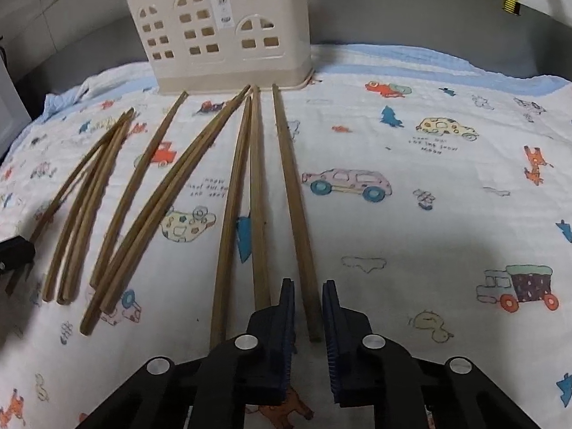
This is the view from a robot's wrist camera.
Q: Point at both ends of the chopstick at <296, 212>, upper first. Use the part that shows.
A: <275, 83> and <318, 341>
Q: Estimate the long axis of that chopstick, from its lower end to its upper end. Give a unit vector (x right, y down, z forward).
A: [-0.10, -0.77, 0.63]
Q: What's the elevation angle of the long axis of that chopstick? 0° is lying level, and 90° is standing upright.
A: 0°
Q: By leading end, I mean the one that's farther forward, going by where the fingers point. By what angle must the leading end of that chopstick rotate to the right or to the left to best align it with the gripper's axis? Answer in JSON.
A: {"turn": "right", "degrees": 10}
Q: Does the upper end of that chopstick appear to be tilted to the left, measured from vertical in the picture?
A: Yes
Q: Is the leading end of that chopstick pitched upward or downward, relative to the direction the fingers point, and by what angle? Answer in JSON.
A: {"direction": "up", "degrees": 36}
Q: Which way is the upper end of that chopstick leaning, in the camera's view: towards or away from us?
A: Away
